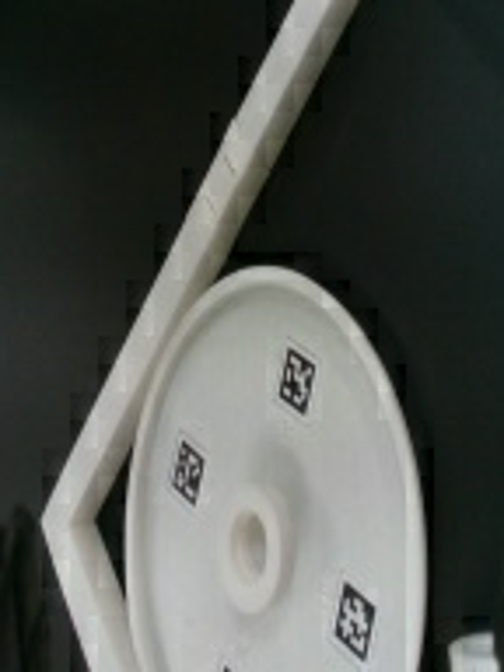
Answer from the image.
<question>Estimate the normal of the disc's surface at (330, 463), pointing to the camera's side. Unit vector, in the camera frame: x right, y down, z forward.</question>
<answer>[-0.40, -0.09, -0.91]</answer>
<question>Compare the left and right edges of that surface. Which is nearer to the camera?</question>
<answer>right</answer>
